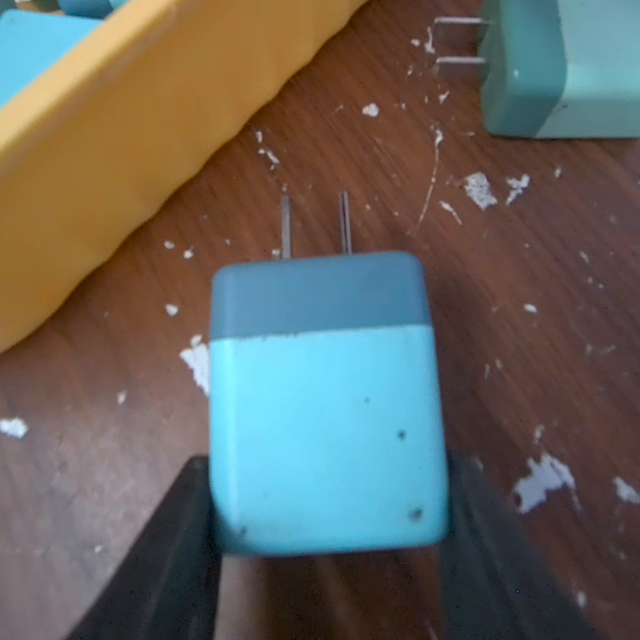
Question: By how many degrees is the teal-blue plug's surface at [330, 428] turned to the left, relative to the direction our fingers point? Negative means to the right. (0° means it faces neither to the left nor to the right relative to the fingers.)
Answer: 1

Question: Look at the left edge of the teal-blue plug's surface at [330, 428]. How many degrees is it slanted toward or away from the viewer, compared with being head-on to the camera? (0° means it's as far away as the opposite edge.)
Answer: toward the viewer by 1 degree

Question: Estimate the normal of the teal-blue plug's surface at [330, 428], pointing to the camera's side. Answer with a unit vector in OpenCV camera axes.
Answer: [0.00, -0.02, -1.00]

